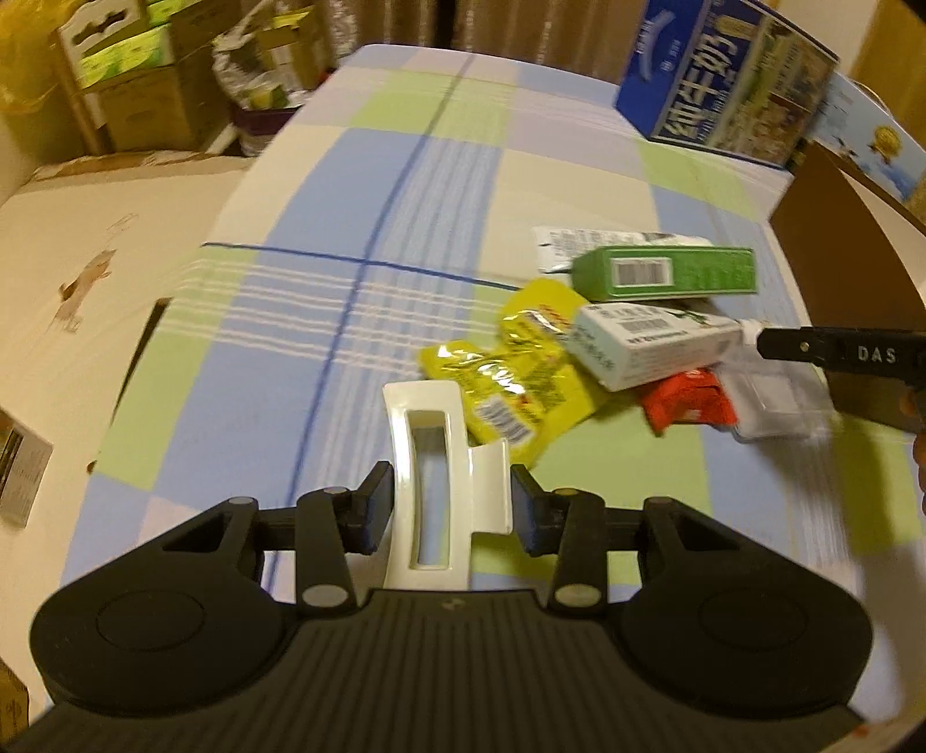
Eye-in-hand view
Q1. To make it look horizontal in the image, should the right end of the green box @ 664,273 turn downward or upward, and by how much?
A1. turn it 2° down

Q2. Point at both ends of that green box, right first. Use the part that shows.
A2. 755,271 and 571,278

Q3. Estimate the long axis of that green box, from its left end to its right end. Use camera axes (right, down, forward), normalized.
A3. (0.99, -0.10, 0.02)

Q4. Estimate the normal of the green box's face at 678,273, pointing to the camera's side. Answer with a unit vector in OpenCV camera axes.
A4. (0.06, 0.12, -0.99)

